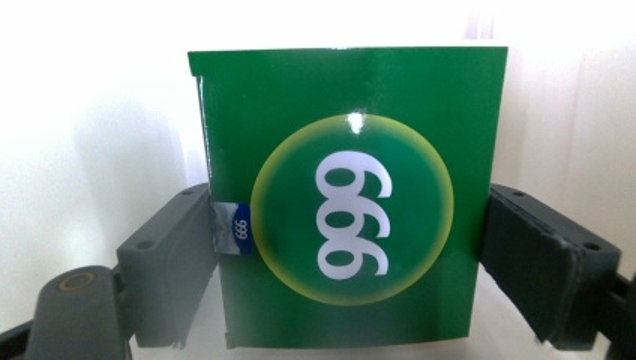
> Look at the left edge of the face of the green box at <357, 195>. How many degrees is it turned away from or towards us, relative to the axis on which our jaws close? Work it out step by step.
Normal (right, down, forward): [0.00, 0.27, -0.96]
Line between the fingertips: [1.00, 0.01, 0.01]
Result: 0°
